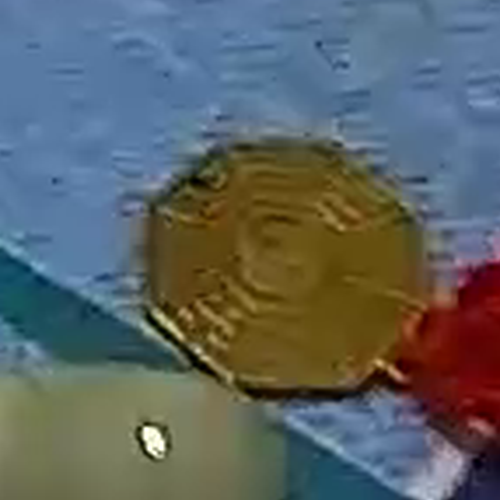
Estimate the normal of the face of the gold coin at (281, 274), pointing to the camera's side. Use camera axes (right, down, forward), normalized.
[0.13, -0.52, -0.85]
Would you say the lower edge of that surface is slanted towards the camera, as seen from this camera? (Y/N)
Y
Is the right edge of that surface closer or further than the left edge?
further
